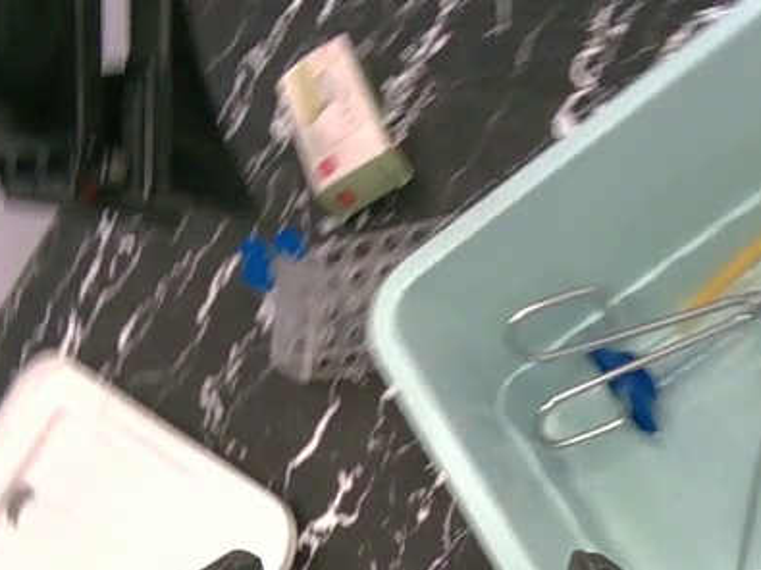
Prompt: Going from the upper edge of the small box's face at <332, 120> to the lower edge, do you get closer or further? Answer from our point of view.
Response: closer

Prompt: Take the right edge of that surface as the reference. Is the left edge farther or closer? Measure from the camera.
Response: farther

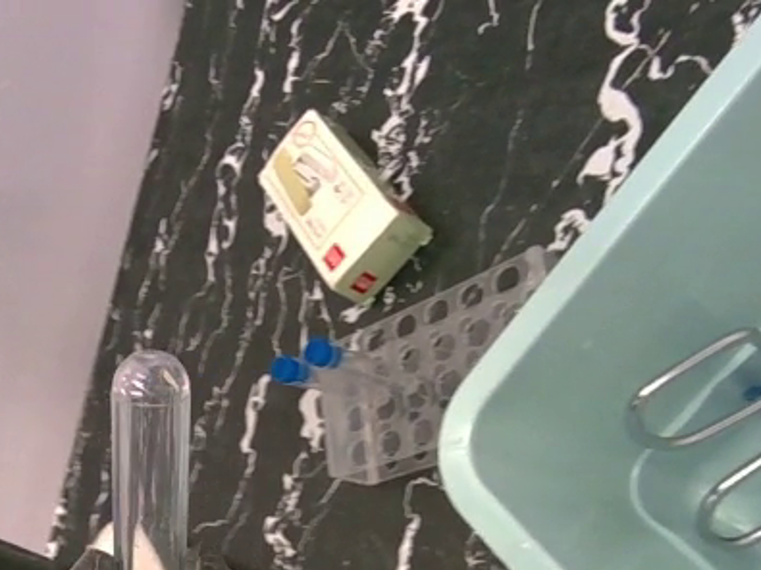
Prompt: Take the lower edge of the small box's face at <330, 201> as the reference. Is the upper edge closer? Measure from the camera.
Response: no

